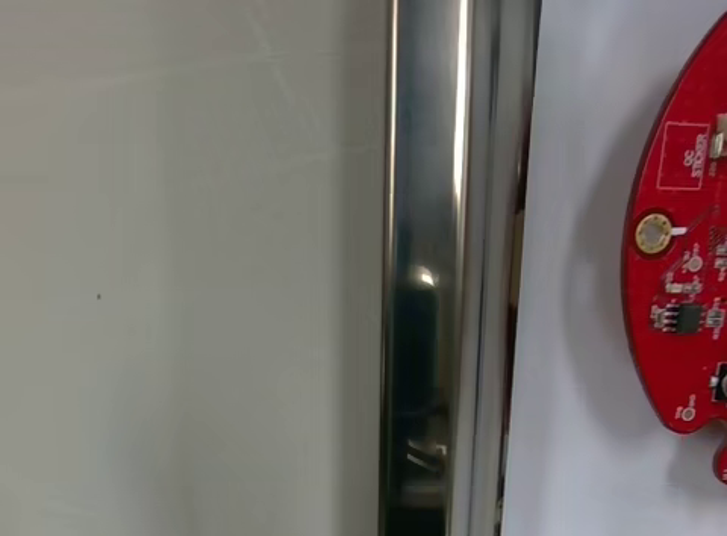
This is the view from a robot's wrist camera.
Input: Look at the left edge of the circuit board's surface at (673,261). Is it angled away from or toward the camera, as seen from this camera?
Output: toward
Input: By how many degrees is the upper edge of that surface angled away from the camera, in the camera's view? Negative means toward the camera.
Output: 2
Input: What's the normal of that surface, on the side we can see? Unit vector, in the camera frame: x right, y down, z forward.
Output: [0.07, -0.06, -1.00]
